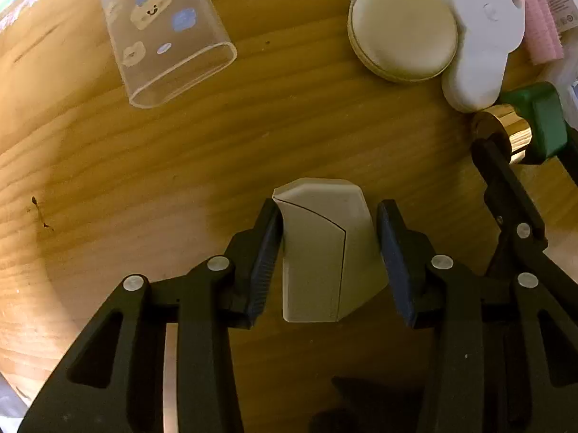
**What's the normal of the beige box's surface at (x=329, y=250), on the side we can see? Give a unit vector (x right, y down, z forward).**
[0.02, 0.22, -0.98]

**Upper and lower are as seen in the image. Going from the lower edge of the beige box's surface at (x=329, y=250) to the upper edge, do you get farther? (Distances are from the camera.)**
No

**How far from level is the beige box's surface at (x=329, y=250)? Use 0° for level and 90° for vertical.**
1 degree

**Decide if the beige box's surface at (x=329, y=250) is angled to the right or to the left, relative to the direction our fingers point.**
Right

